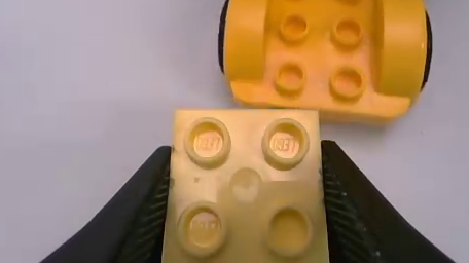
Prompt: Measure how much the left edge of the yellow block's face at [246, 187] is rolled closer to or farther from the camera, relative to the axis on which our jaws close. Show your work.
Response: Normal (right, down, forward): [-0.08, -0.16, -0.98]
Line between the fingertips: [1.00, 0.00, -0.03]
Result: 3 degrees farther.

